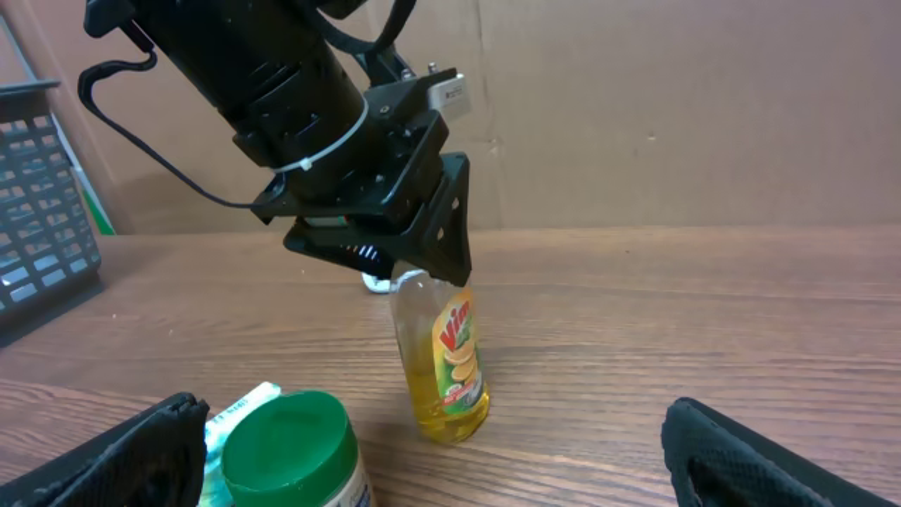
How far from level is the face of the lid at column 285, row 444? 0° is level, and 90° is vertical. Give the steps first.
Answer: Normal (right, down, forward): (-0.13, -0.89, -0.44)
Up: (-0.14, -0.89, -0.43)
Result: 1°
